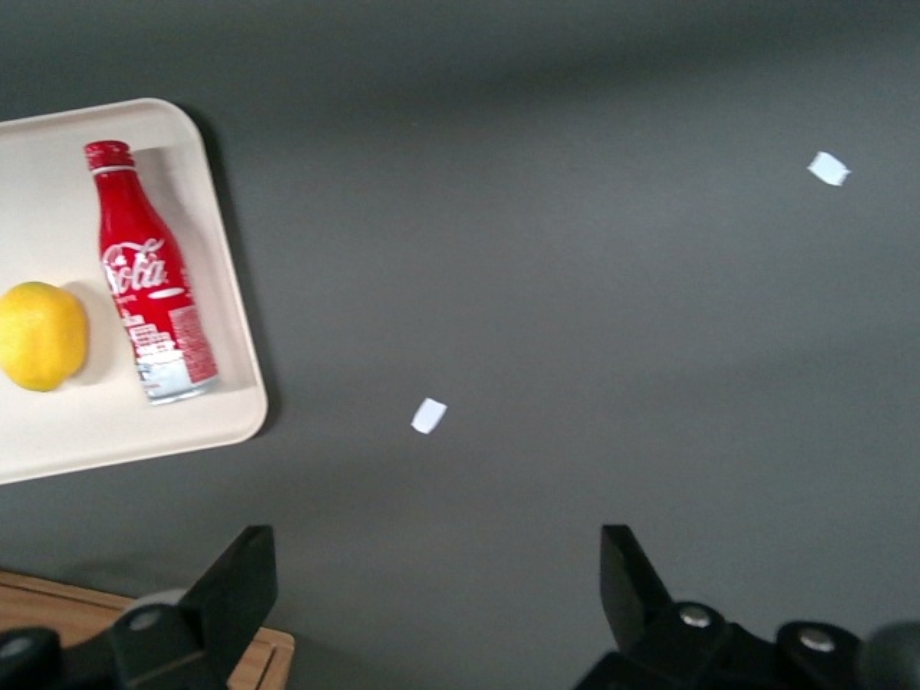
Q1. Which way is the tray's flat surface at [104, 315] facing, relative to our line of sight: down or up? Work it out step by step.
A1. Normal (right, down, forward): x=0.02, y=0.18, z=-0.98
Result: down

